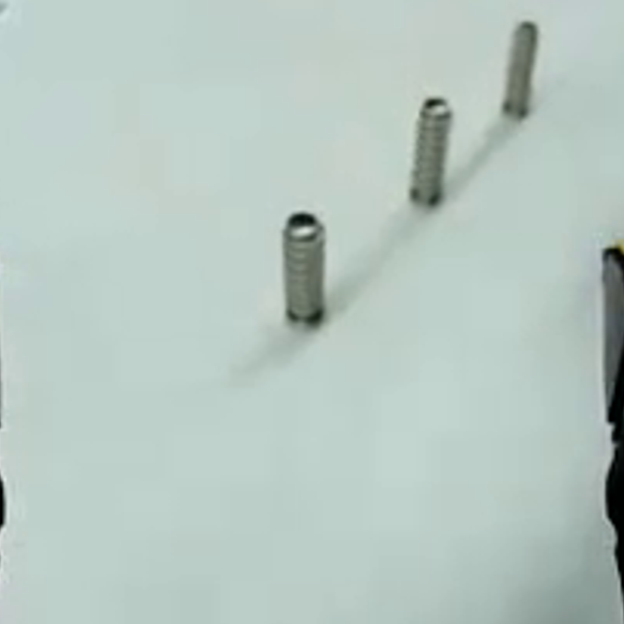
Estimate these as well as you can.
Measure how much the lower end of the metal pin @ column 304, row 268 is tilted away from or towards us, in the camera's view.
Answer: 50° away.
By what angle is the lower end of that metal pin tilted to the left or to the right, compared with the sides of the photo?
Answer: 2° right.
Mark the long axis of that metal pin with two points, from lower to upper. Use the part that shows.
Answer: column 306, row 324 and column 302, row 212
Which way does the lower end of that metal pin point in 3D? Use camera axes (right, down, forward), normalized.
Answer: [0.02, 0.59, 0.80]
